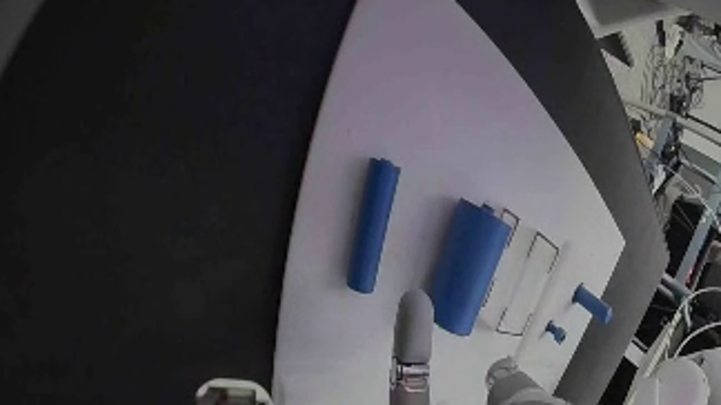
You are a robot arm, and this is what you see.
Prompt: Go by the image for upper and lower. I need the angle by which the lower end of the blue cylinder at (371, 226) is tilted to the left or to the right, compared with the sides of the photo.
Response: Left by 11 deg

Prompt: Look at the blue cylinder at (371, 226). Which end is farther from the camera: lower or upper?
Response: Lower

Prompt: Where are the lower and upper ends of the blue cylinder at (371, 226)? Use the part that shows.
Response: (359, 292) and (385, 160)

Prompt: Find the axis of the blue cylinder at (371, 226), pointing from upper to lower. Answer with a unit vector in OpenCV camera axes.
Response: (-0.22, 0.97, 0.13)

